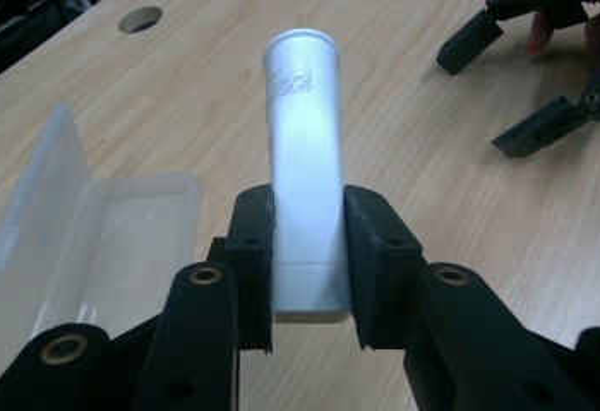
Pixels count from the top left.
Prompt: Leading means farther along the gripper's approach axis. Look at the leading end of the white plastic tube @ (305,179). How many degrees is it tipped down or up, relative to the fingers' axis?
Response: 53 deg up.

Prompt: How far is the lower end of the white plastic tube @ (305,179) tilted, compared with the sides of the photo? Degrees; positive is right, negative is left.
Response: 2

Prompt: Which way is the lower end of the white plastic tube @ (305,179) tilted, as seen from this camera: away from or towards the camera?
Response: Towards the camera.

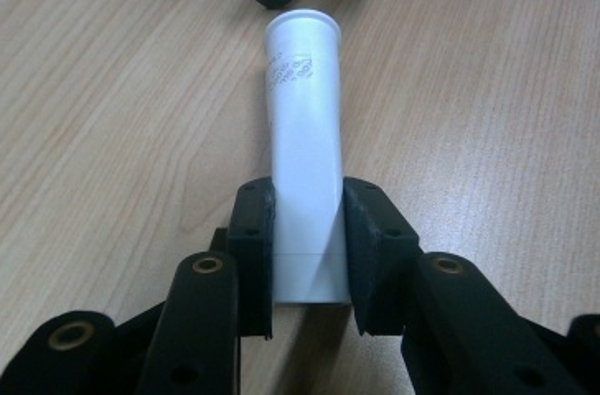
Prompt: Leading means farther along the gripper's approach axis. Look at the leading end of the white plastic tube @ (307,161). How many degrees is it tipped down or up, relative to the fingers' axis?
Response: 61 deg up.

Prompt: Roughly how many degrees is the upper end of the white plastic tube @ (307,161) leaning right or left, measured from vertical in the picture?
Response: 2 deg left.

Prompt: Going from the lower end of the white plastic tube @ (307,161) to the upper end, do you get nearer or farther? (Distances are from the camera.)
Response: Farther.

